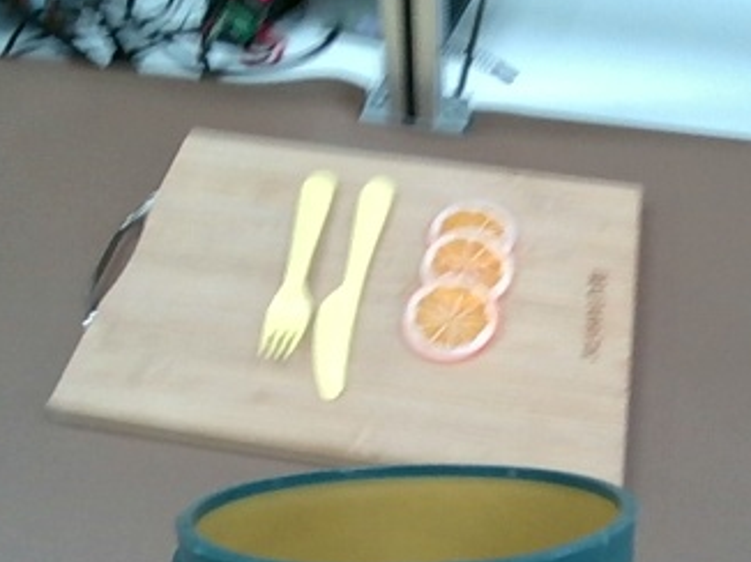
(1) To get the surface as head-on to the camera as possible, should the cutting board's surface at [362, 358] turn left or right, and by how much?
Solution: Turn it right by 6 degrees
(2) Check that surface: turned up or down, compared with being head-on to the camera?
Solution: Up
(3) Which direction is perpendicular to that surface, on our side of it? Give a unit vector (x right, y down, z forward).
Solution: [-0.07, -0.64, -0.77]
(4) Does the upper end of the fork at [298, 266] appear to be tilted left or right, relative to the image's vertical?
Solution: Right
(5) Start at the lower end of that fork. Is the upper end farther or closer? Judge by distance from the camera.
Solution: Farther
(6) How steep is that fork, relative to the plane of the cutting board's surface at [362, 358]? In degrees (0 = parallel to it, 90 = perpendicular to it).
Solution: 0 degrees
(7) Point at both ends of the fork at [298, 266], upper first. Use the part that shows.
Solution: [321, 169] and [276, 361]
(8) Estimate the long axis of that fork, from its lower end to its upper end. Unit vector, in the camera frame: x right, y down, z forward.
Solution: [0.13, -0.77, 0.62]
